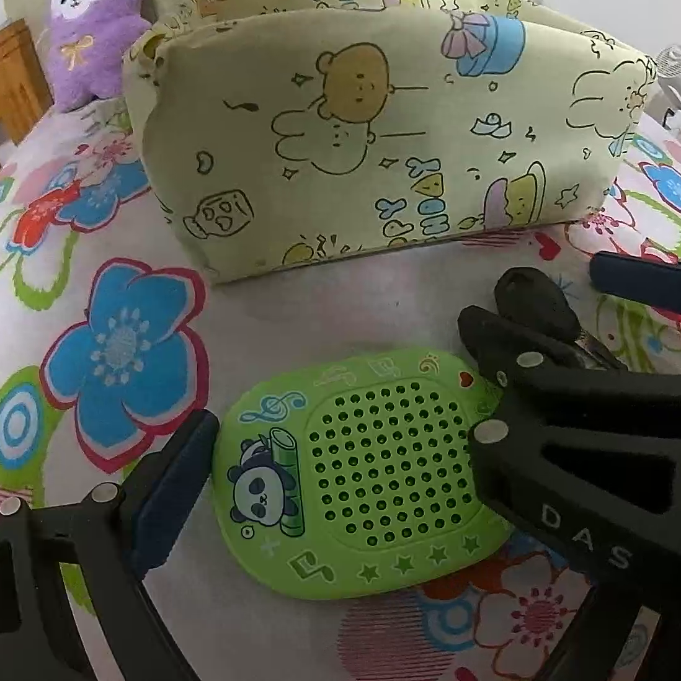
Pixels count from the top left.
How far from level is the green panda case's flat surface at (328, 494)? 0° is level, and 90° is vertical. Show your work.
Normal (right, down, forward): (-0.03, -0.51, -0.86)
Up: (-0.03, -0.50, -0.86)
Result: 1°
